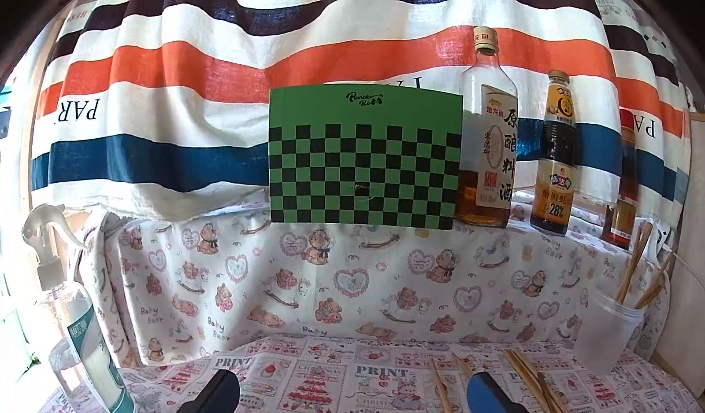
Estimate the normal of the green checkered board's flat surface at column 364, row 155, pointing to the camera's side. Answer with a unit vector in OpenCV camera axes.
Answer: x=-0.05, y=0.18, z=-0.98
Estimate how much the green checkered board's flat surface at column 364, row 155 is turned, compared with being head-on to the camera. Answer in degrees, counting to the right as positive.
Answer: -1
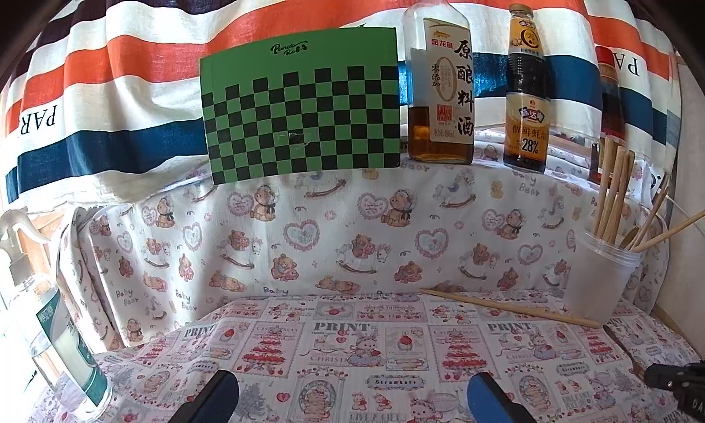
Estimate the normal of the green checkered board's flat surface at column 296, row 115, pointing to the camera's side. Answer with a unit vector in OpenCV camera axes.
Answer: x=-0.01, y=0.32, z=-0.95
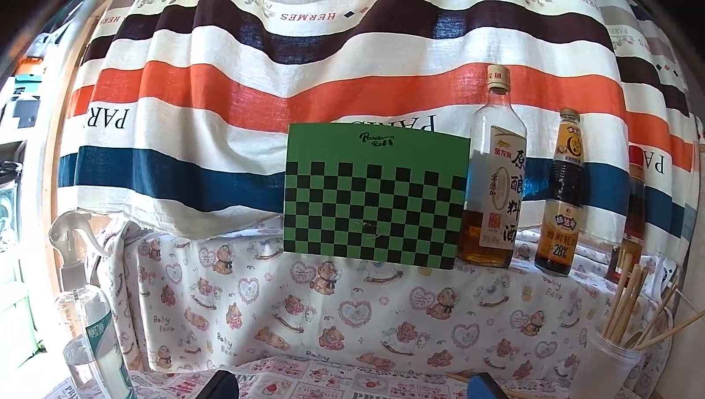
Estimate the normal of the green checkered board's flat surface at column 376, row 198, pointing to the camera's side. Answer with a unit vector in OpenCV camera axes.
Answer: x=-0.12, y=0.06, z=-0.99
